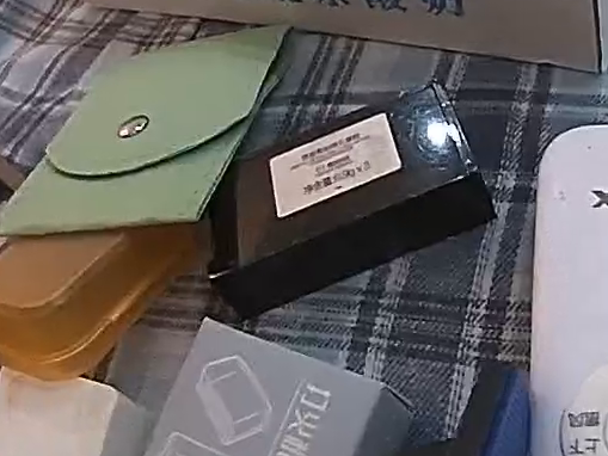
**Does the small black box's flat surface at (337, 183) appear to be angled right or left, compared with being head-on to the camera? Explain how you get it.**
Normal (right, down, forward): [-0.39, -0.53, -0.75]
Result: Left

